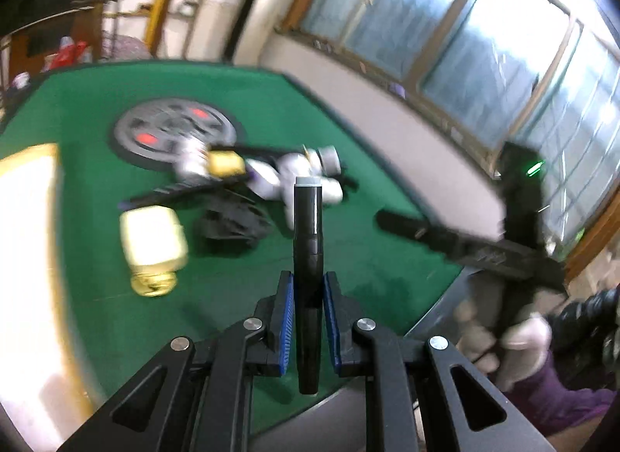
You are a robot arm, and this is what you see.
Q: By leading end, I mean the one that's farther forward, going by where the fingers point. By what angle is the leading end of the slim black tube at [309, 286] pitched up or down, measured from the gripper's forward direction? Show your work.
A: Ends: upper [308, 177]; lower [309, 394]
Axis, lower to upper (right, down, forward): x=0.00, y=-1.00, z=0.01
Fingers: x=-0.03, y=-0.31, z=0.95
Result: up by 72°
